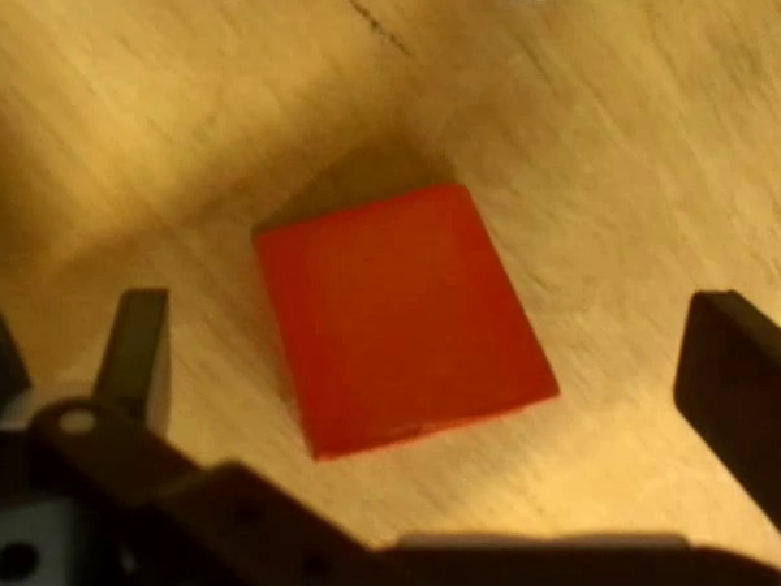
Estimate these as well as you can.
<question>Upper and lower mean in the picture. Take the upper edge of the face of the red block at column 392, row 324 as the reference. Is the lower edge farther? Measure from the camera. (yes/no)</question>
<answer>no</answer>
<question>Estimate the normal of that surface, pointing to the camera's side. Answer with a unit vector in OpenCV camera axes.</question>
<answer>x=-0.04, y=-0.57, z=-0.82</answer>
